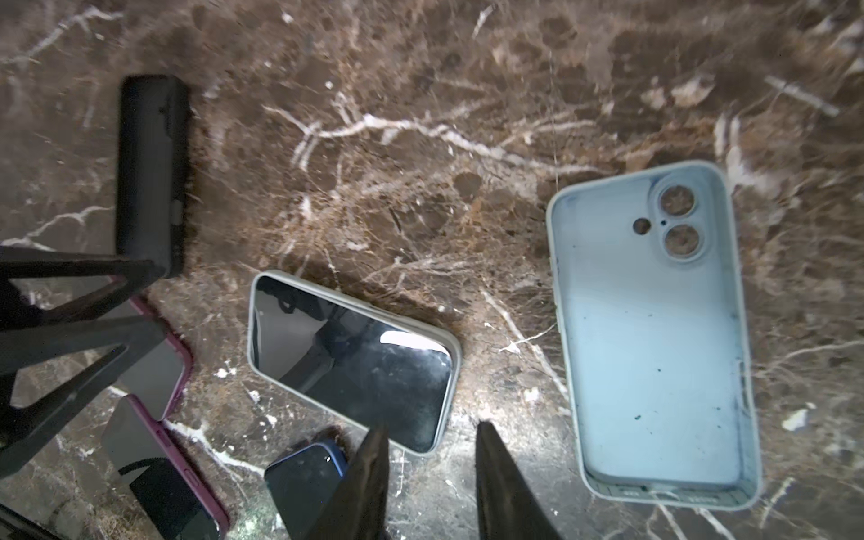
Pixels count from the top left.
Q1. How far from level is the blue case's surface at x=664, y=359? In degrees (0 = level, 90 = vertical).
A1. 1°

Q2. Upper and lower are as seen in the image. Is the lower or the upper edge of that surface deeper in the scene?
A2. Lower

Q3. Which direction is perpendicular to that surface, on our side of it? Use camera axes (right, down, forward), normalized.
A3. [-0.32, 0.08, -0.94]

